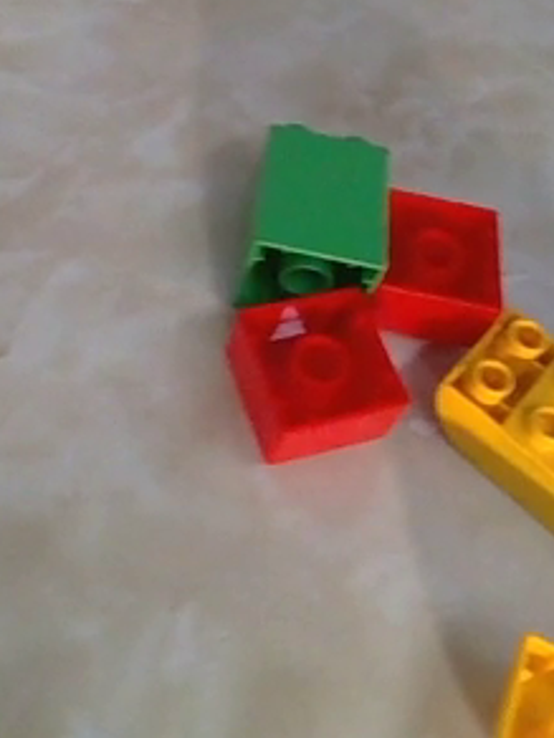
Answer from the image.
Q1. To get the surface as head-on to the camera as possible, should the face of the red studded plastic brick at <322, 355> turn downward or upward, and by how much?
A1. Turn it 22 deg down

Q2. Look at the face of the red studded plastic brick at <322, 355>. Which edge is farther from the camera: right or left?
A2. Right

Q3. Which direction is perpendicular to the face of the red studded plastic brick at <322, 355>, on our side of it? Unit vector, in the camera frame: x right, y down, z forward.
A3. x=0.24, y=-0.35, z=-0.91

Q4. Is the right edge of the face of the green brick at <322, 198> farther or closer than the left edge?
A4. Farther

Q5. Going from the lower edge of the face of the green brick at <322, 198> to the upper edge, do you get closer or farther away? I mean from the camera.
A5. Farther away

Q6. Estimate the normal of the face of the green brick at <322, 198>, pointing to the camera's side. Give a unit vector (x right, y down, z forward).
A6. x=0.21, y=-0.46, z=-0.86

